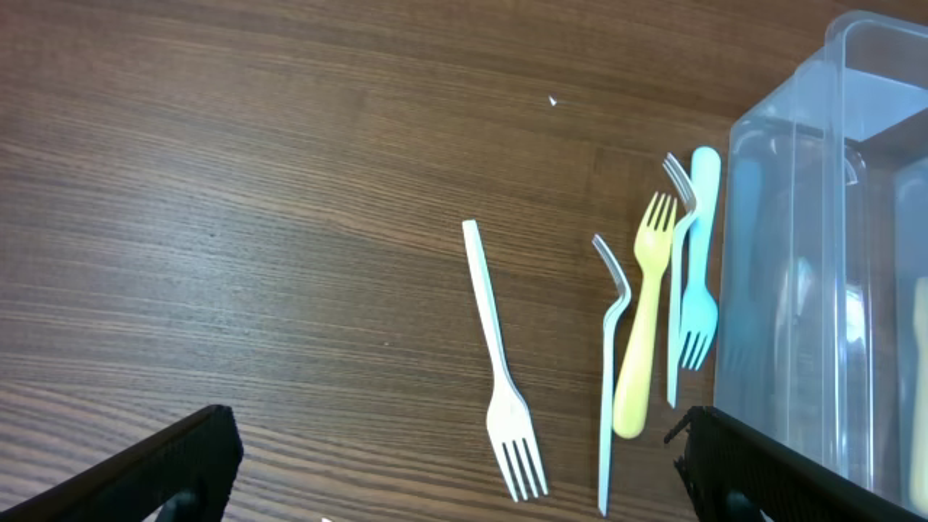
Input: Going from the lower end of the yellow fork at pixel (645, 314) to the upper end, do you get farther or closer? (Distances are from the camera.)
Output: Farther
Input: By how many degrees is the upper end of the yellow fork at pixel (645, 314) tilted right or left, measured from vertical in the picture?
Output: 8° right
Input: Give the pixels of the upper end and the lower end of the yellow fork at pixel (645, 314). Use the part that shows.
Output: (662, 193) and (626, 438)
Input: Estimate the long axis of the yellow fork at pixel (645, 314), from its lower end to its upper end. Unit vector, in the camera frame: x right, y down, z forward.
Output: [0.24, -0.93, 0.27]
